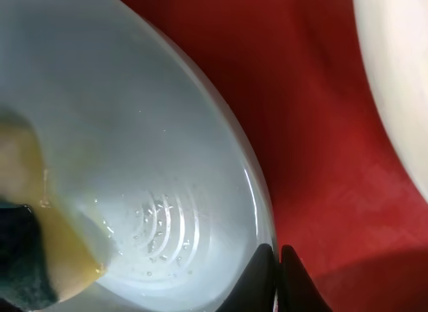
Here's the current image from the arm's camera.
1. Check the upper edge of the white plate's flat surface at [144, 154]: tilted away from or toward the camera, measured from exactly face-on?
Toward
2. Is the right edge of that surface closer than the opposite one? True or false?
True
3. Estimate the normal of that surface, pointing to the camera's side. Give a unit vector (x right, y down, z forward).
x=-0.46, y=0.36, z=-0.81
